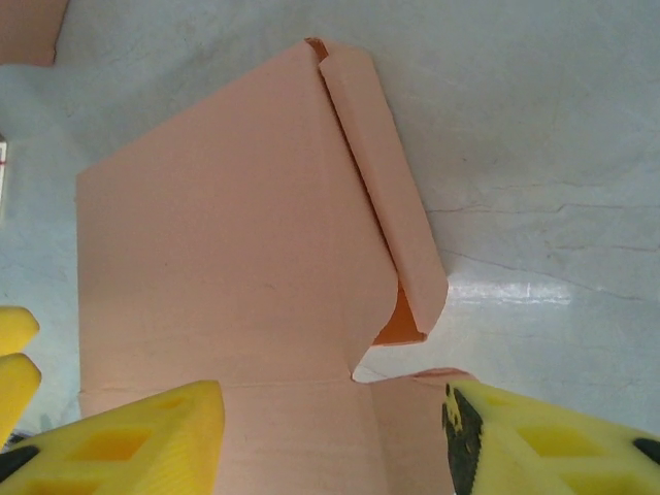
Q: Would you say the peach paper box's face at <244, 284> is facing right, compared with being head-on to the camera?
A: No
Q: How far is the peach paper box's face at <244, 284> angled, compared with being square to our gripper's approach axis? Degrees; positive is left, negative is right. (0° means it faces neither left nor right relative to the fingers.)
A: 36
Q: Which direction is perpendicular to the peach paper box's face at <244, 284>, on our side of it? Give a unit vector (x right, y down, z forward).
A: [-0.53, -0.05, -0.85]
